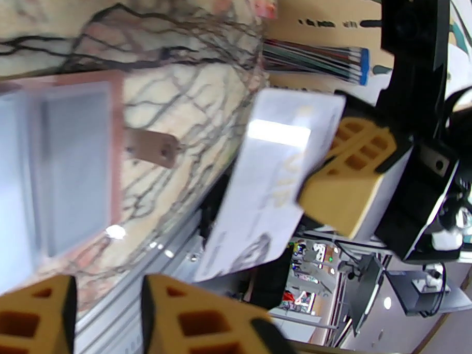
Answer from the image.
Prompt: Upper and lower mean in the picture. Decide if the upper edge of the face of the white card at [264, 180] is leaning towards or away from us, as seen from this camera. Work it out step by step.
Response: Normal (right, down, forward): [0.54, 0.54, -0.64]
Result: Towards.

